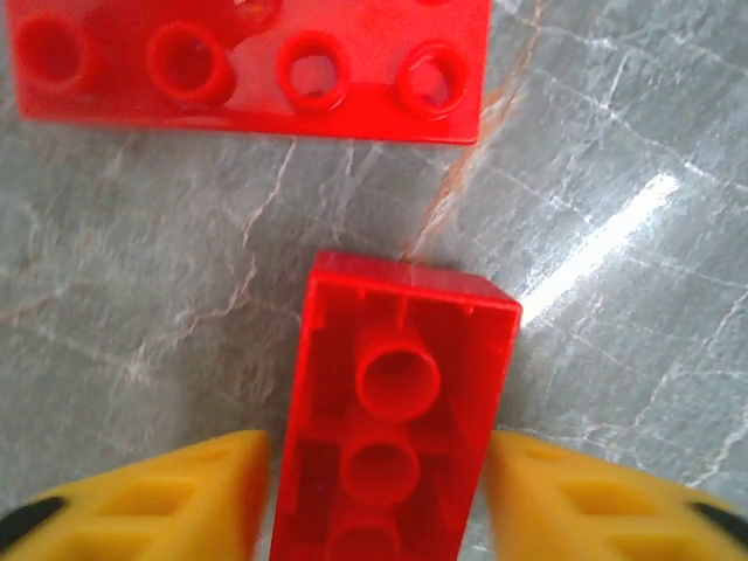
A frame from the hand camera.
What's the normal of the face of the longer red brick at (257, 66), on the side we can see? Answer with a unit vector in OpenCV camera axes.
(0.07, 0.25, -0.97)

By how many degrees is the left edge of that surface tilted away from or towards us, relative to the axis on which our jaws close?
5° towards.

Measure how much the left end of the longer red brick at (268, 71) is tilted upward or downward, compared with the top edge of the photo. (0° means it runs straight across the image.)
2° up.

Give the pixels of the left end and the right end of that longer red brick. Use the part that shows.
(5, 60) and (485, 81)

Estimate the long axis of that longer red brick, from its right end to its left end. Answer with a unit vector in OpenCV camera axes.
(-1.00, -0.01, -0.10)

